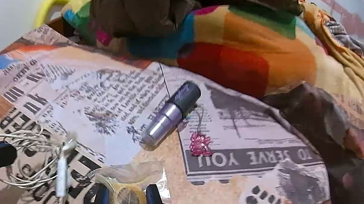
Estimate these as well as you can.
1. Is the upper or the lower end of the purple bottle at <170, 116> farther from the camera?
upper
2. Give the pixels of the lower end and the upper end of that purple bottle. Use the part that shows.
<143, 147> and <196, 84>
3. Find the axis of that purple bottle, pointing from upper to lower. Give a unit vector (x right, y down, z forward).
x=-0.54, y=0.65, z=-0.53
